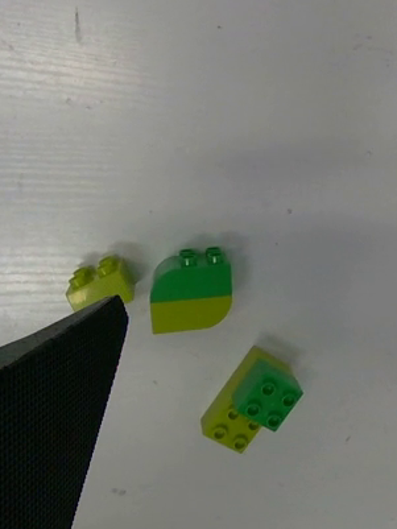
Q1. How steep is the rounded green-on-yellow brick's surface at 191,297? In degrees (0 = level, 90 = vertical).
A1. 1 deg

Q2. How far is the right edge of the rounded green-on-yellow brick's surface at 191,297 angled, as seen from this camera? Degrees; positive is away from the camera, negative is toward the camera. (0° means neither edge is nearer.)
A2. 3

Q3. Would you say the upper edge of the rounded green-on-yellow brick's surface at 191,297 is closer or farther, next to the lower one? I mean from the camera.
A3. Closer

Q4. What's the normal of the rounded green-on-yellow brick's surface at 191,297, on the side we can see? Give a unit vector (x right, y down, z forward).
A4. x=0.07, y=0.24, z=-0.97

